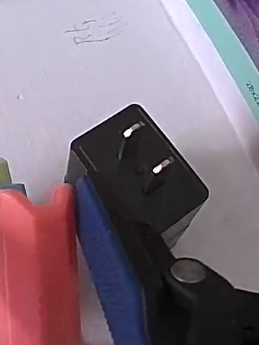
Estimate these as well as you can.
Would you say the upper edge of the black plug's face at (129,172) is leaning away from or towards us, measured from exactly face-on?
away
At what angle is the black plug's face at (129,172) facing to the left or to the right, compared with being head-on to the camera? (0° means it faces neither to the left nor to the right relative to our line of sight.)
right by 7°
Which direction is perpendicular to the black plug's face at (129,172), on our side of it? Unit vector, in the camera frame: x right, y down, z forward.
x=0.12, y=-0.32, z=-0.94
